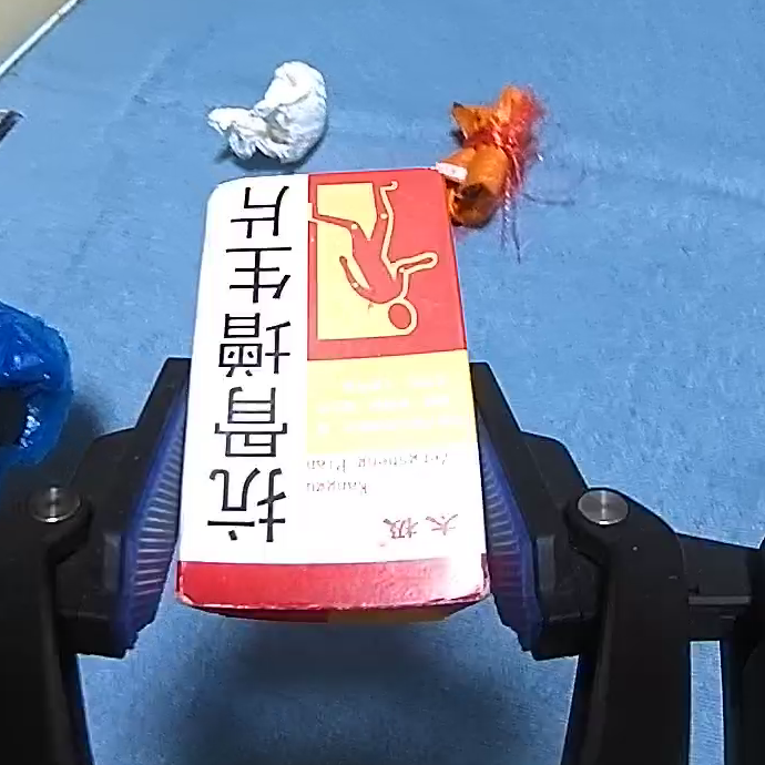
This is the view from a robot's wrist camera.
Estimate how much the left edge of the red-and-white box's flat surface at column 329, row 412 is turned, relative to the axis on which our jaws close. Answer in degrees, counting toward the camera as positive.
-6
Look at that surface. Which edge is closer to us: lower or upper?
lower
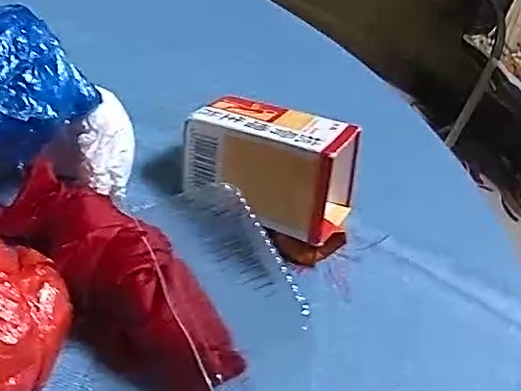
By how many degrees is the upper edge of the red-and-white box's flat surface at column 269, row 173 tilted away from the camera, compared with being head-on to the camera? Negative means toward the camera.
-18
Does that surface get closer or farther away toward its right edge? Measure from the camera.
closer
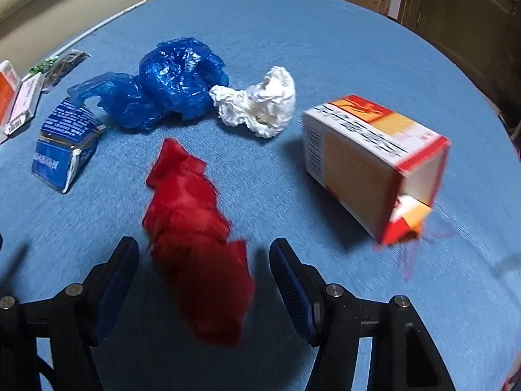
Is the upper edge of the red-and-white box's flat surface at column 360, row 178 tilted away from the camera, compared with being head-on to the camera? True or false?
false
